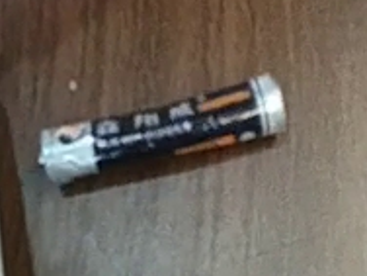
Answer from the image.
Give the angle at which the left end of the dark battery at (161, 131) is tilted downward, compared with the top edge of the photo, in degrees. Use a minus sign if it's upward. 12
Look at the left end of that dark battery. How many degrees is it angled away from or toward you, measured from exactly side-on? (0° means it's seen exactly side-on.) 6 deg toward me
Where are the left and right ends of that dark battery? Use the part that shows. (39, 156) and (284, 103)
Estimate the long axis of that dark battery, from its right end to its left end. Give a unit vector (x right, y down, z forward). (-0.97, 0.20, -0.13)
